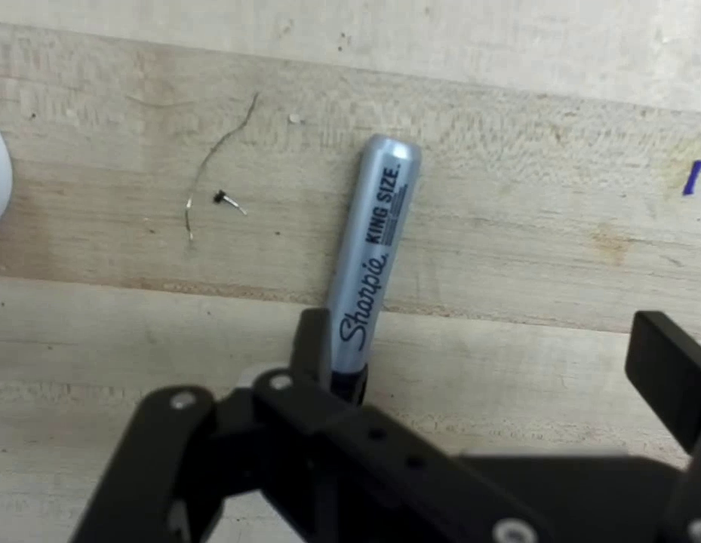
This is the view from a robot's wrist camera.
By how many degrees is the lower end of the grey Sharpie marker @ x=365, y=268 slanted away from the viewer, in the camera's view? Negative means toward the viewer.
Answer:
17
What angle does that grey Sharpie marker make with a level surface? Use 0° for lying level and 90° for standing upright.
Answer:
2°
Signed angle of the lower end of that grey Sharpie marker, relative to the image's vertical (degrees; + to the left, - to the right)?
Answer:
12
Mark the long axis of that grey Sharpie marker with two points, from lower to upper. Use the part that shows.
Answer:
x=336, y=399 and x=394, y=137
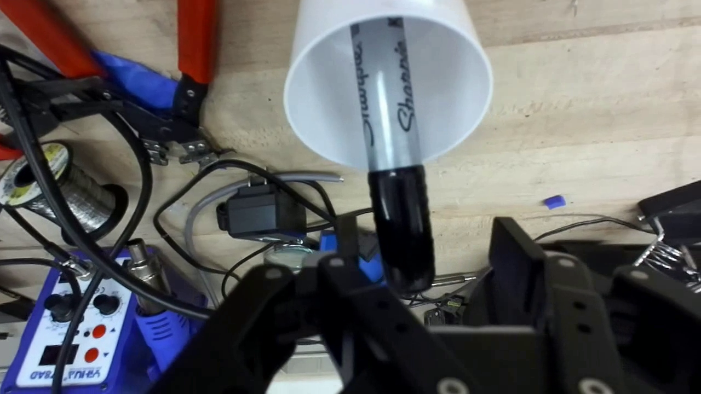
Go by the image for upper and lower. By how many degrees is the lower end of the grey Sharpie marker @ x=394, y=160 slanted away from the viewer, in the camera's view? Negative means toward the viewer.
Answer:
17
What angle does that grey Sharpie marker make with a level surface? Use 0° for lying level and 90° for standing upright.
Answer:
37°
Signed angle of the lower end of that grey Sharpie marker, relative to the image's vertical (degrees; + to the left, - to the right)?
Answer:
-8
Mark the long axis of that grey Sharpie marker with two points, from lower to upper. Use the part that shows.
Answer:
x=412, y=292 and x=374, y=19
